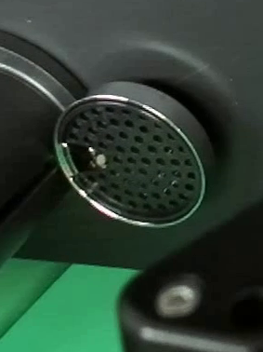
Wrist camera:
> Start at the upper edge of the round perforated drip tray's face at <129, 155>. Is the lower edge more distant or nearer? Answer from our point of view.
More distant.
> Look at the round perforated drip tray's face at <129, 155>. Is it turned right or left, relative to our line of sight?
Left.
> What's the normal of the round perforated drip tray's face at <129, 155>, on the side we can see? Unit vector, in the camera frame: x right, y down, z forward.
(-0.47, 0.64, -0.61)
